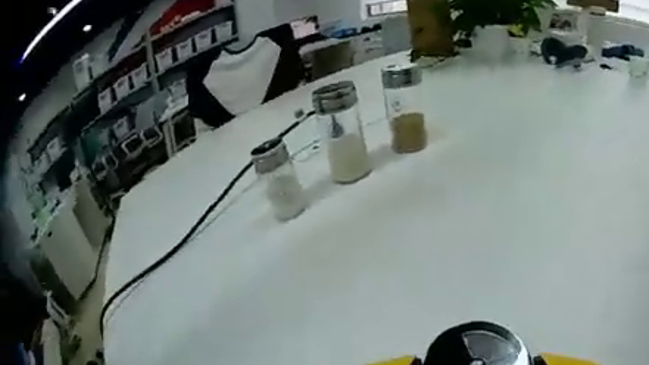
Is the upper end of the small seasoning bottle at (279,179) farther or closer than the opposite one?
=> Closer.
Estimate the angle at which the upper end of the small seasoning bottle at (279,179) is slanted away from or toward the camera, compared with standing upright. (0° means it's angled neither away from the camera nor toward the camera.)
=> 3 degrees away from the camera.
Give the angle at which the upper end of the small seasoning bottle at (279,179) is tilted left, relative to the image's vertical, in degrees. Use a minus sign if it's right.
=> 20
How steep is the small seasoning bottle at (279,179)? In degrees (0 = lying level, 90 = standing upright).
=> 87 degrees.
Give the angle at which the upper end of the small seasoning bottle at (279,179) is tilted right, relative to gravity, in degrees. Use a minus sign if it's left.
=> 2
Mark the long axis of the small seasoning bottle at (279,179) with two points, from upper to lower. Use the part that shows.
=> (266,141) and (293,217)
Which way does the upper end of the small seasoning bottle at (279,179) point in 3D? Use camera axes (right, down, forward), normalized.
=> x=-0.29, y=-0.86, z=-0.42
